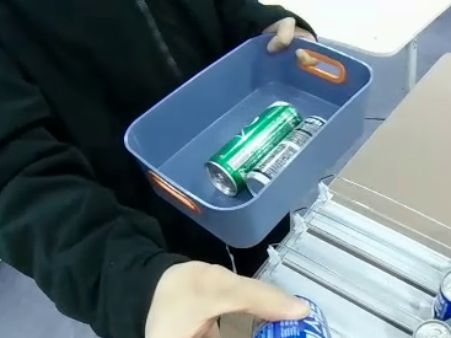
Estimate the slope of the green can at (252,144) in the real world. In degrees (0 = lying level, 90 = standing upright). 2°
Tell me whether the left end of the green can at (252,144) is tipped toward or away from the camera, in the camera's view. Toward
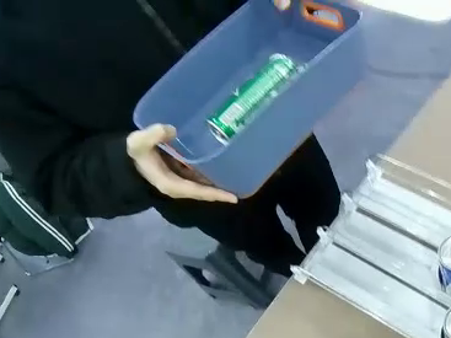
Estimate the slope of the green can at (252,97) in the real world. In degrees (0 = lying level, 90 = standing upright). 0°
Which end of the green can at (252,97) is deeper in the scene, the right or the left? Right
